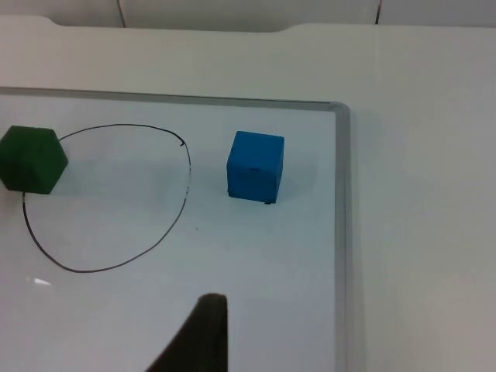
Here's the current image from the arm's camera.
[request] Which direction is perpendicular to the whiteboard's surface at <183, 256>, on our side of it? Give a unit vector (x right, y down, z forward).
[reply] [-0.03, -0.68, -0.73]
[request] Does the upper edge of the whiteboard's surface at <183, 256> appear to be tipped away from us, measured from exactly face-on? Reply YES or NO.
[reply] YES
